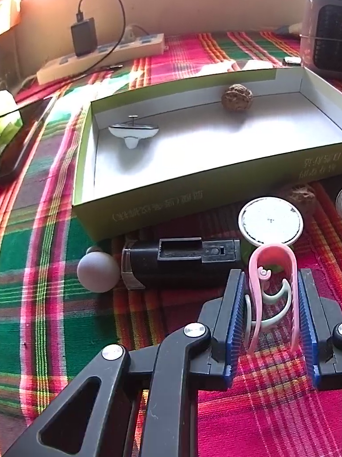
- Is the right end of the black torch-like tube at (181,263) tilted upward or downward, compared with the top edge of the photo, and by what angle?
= 3° up
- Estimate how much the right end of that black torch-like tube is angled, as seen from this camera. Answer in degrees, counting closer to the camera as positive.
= 7
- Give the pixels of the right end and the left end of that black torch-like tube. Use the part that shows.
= (242,259) and (120,266)
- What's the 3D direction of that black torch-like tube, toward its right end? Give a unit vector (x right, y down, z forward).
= [0.99, -0.06, -0.14]
